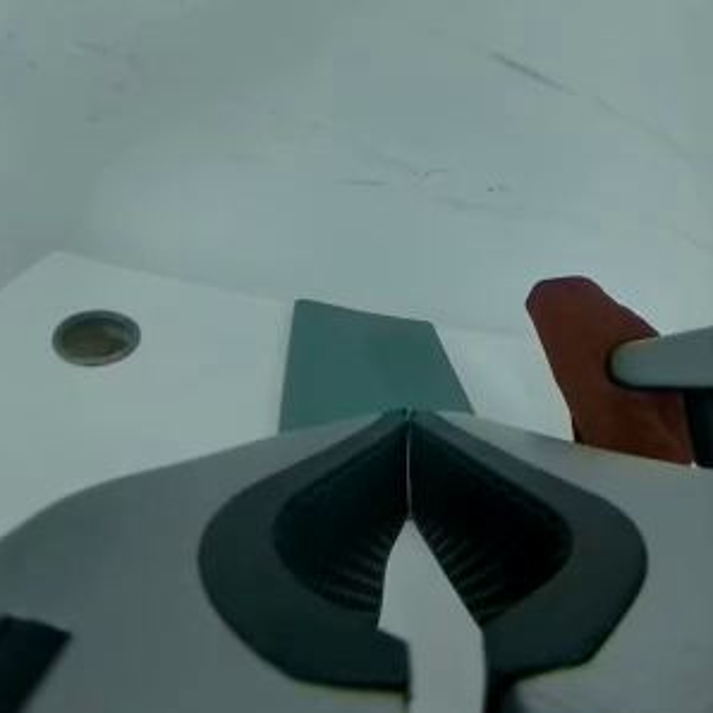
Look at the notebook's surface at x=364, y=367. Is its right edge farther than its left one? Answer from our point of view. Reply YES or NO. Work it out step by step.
Normal (right, down, forward): (0.25, -0.76, -0.60)
Result: YES
